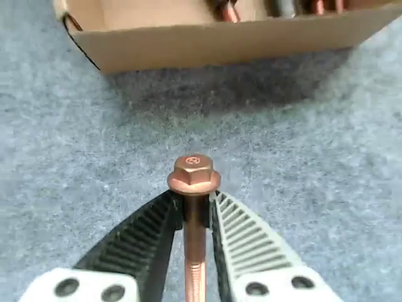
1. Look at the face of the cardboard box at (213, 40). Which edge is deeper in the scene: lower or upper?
the lower edge
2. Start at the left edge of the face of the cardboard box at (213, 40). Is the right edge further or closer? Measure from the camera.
further
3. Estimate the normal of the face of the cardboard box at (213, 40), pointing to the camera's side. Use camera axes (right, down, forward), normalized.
[0.11, 0.99, 0.00]
